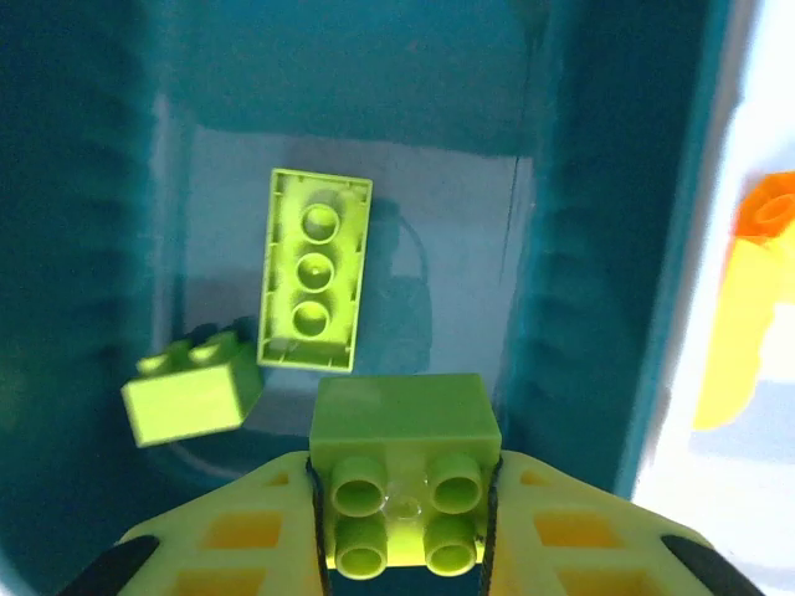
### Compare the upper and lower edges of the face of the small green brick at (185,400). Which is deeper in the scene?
the lower edge

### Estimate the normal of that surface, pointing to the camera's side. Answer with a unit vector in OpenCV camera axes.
(0.08, 0.12, -0.99)

